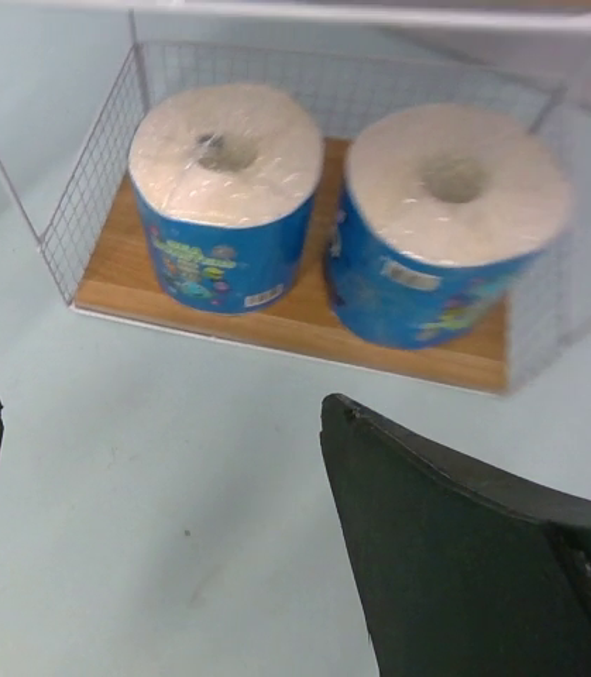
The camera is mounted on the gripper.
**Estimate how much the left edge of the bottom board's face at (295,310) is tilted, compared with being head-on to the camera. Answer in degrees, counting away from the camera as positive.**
-6

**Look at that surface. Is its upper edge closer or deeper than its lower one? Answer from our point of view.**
Deeper.

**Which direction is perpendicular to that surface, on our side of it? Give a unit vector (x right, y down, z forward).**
(0.09, -0.42, -0.90)

